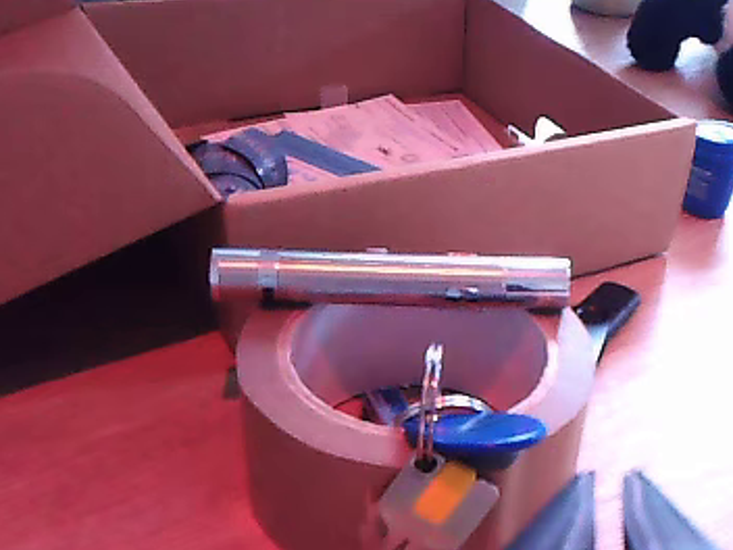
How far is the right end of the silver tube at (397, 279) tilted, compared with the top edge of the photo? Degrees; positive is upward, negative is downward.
-1
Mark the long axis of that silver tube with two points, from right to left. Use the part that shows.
(569, 282) and (209, 275)
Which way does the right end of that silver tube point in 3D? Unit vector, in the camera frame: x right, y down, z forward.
[1.00, 0.02, -0.01]
